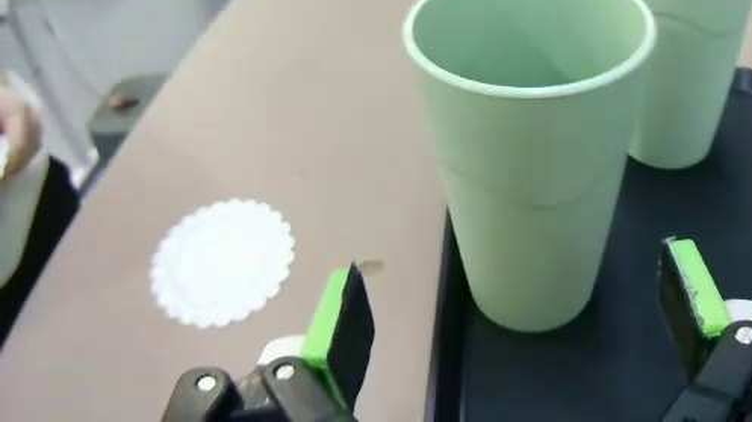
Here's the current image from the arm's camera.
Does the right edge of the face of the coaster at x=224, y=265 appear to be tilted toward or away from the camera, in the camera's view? toward
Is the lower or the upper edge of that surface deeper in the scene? upper
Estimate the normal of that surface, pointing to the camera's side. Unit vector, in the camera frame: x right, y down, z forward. [-0.19, -0.65, -0.74]
